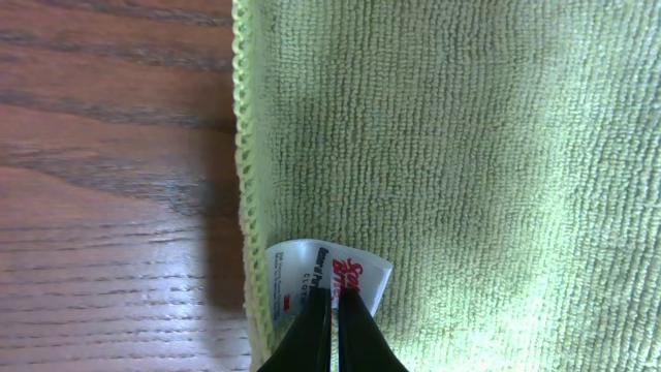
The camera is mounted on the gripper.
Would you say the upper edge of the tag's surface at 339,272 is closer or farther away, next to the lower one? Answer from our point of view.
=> Closer
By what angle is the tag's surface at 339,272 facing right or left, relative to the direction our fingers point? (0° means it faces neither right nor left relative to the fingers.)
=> 3° right
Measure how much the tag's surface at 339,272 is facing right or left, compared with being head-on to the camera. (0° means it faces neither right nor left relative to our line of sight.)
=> 4° right
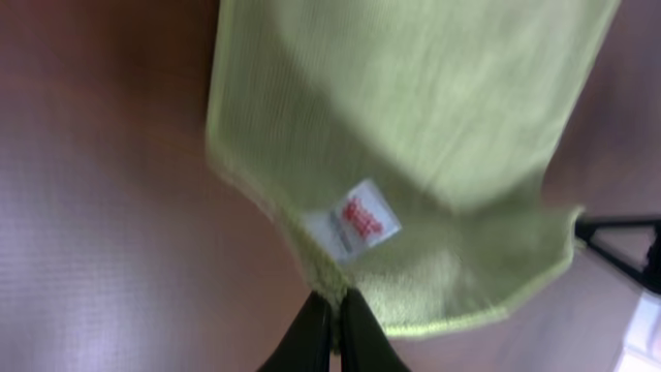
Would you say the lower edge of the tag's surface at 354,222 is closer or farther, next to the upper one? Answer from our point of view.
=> Farther
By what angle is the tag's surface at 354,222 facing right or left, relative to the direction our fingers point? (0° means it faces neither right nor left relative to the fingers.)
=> 36° right
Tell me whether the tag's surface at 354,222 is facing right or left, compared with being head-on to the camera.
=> Right
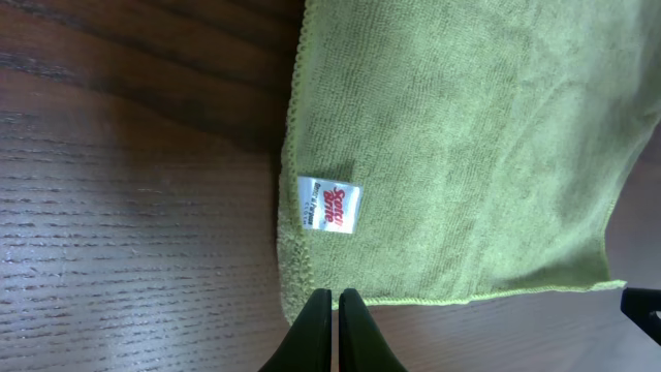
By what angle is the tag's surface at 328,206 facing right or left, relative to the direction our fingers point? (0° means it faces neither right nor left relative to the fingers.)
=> 28° right
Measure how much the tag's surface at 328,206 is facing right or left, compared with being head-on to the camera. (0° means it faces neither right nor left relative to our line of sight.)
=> 28° right
